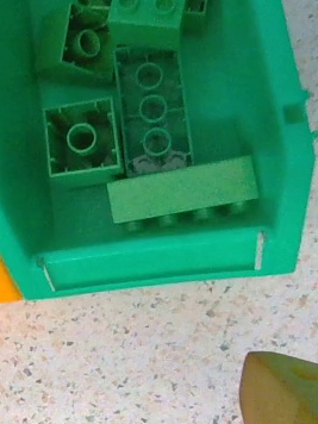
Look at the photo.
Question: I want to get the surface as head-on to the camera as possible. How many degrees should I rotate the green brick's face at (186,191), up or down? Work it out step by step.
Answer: Normal (right, down, forward): (-0.06, -0.06, -1.00)
Result: turn it 6° down

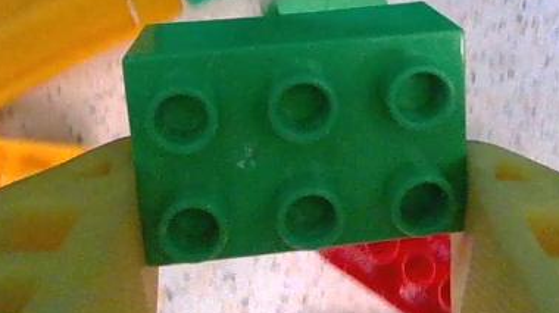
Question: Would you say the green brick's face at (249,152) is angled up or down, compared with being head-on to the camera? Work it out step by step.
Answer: Normal (right, down, forward): (0.05, 0.40, -0.92)
Result: down

